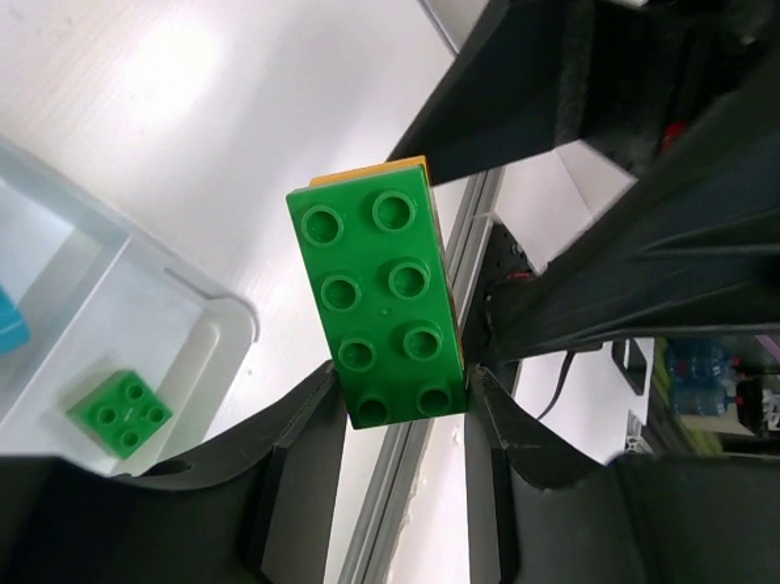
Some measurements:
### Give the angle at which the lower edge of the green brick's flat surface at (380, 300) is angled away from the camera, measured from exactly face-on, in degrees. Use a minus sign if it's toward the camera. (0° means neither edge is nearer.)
18

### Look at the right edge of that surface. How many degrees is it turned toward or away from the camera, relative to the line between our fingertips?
2 deg away from the camera

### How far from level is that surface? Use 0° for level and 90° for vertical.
54 deg

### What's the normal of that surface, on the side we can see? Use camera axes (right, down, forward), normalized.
[-0.03, 0.29, -0.96]

